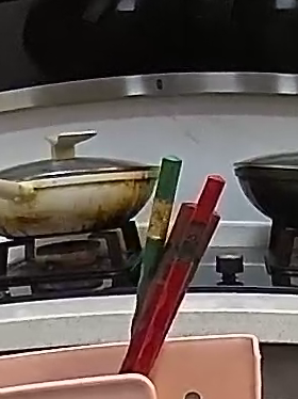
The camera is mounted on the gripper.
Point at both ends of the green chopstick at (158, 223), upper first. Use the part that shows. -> (173, 156) and (143, 292)
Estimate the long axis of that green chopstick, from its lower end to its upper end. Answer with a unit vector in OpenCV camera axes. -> (0.19, -0.98, -0.09)
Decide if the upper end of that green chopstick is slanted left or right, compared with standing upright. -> right
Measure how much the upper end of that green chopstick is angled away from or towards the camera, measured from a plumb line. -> towards the camera by 3°
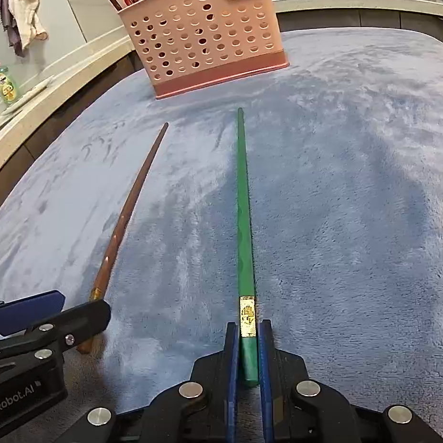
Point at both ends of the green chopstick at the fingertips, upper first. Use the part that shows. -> (240, 108) and (250, 387)
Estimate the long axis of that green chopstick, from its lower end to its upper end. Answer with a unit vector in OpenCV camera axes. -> (0.02, -0.70, 0.71)
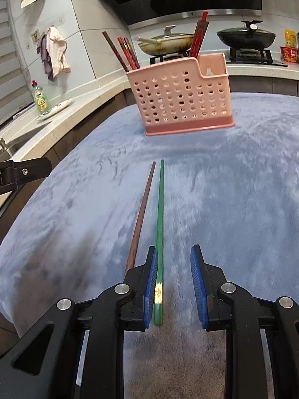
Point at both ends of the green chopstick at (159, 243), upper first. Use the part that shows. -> (162, 159) and (159, 325)
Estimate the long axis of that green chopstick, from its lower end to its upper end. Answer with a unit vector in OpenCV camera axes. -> (0.06, -0.69, 0.72)
